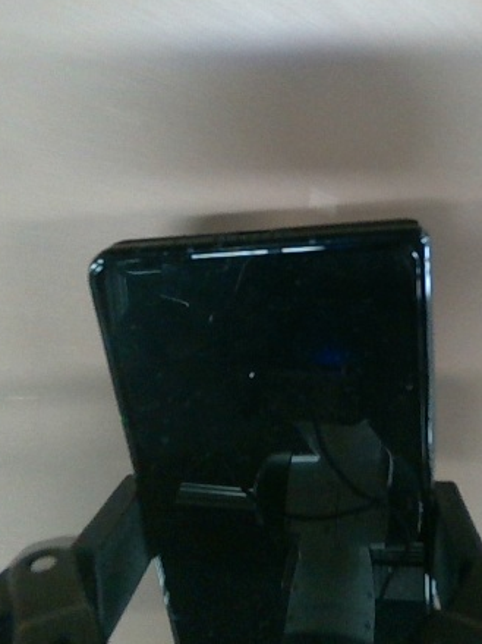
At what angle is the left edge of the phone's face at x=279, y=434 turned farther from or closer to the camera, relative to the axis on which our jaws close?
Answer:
3° farther
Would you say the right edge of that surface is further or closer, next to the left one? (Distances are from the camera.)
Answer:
Closer
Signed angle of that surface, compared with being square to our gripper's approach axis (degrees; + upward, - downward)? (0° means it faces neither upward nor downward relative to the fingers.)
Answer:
-12
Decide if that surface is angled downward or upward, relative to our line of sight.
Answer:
Down
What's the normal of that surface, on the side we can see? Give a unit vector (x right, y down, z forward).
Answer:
[-0.19, 0.36, -0.92]
